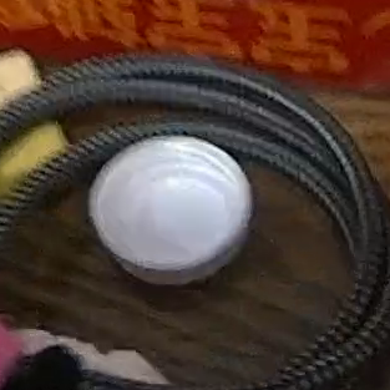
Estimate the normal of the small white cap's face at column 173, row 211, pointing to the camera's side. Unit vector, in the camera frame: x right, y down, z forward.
[-0.11, -0.48, -0.87]
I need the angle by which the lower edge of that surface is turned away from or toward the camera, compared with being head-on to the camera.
toward by 28 deg
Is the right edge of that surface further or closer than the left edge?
closer
